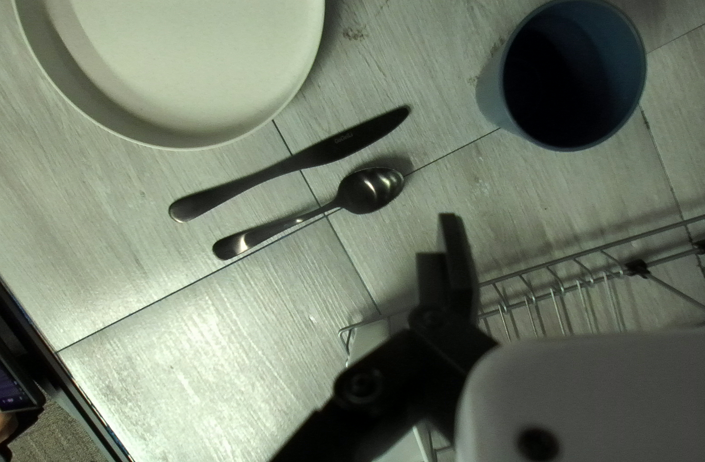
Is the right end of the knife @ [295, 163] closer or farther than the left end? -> closer
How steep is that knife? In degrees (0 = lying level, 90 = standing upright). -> 1 degree
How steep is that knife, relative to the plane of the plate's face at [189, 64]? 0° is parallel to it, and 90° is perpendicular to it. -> 1 degree
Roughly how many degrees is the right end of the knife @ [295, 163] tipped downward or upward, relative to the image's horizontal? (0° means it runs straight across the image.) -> upward by 22 degrees
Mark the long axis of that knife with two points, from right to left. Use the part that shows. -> [411, 115] and [169, 214]
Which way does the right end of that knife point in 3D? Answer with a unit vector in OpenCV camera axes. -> x=0.91, y=-0.36, z=-0.18
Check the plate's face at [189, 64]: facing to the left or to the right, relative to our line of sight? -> to the left
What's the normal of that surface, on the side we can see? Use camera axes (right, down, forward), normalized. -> x=-0.09, y=0.21, z=-0.97
